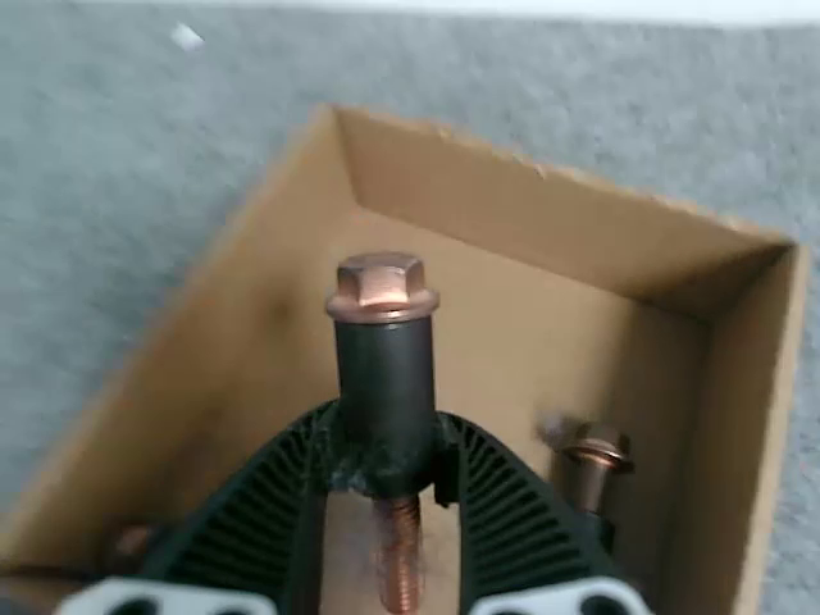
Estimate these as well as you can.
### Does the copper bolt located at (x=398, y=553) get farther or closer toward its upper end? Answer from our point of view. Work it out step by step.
Ends: upper (x=397, y=496); lower (x=398, y=613)
Axis, lower to upper (right, down, forward): x=0.00, y=-0.90, z=-0.43
Result: closer

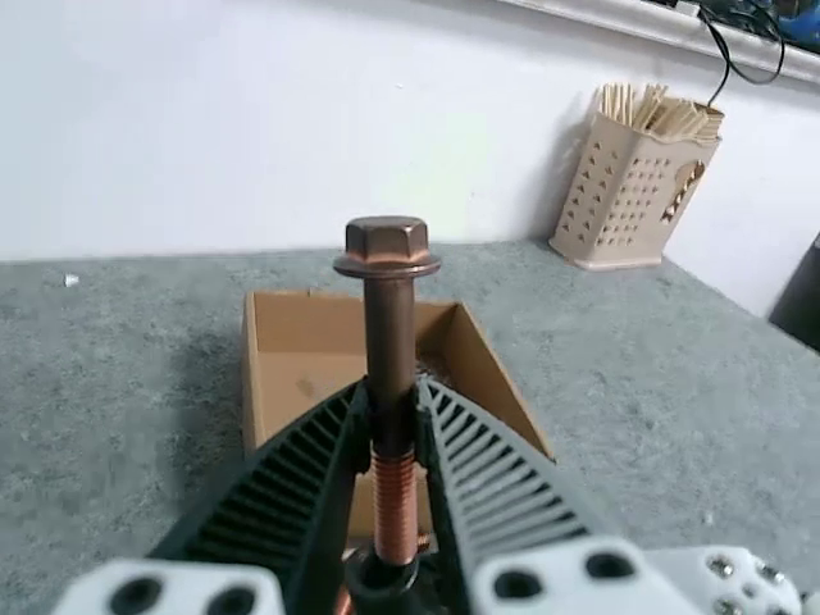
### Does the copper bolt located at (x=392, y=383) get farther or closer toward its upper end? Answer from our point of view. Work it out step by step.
Ends: upper (x=390, y=217); lower (x=394, y=564)
Axis, lower to upper (right, down, forward): x=0.00, y=-0.95, z=-0.31
Result: closer

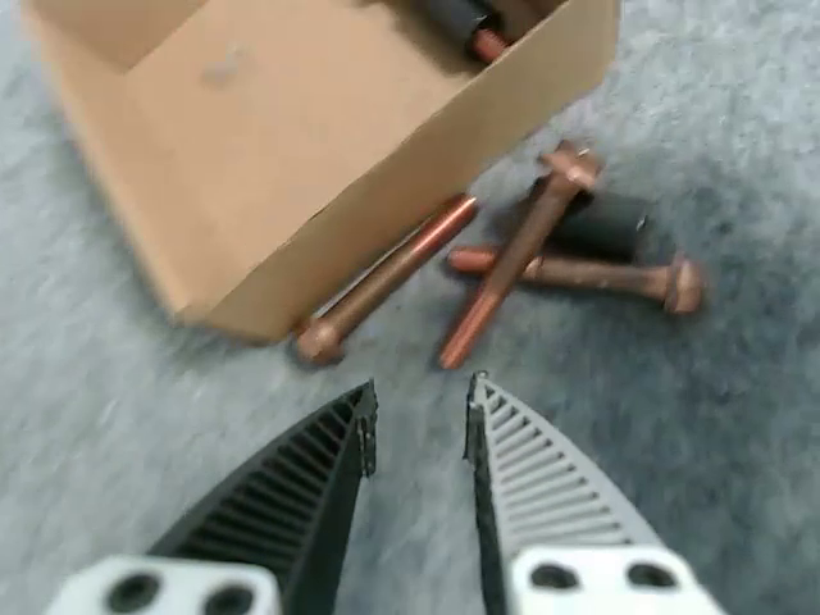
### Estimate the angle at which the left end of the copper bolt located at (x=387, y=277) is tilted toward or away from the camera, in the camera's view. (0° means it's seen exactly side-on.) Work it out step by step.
Ends: left (x=301, y=357); right (x=474, y=197)
Axis, right to left (right, down, forward): x=-0.73, y=0.68, z=-0.02
Result: 2 degrees toward the camera

